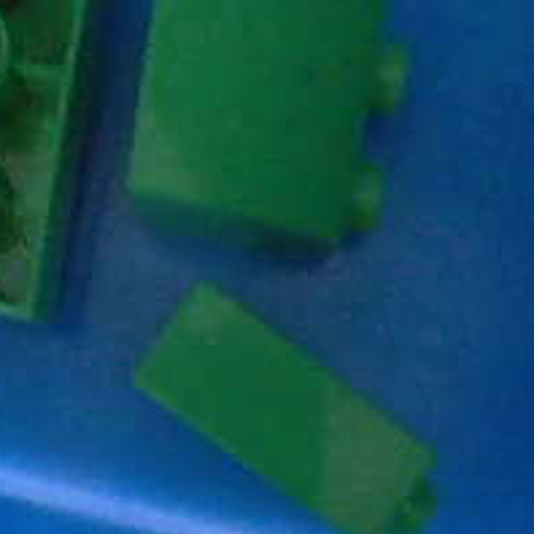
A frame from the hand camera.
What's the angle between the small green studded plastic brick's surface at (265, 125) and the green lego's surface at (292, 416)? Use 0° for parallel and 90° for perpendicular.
24°
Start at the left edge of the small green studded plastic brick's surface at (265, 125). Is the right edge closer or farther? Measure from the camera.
Farther
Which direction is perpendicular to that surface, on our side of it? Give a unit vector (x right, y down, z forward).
x=0.33, y=-0.03, z=-0.94
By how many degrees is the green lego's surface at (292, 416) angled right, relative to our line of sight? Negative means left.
-1
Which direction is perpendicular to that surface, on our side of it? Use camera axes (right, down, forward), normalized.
x=-0.05, y=-0.20, z=-0.98
